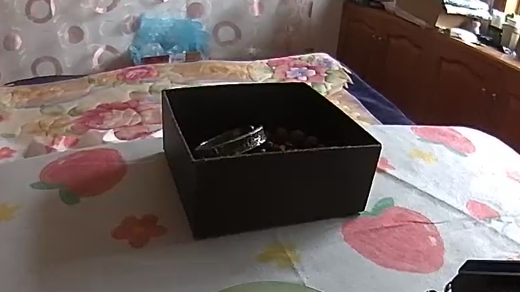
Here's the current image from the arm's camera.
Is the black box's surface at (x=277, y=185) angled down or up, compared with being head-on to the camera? down
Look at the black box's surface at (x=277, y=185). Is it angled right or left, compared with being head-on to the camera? right
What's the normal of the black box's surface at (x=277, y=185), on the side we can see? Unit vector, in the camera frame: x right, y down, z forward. (0.34, 0.45, -0.83)
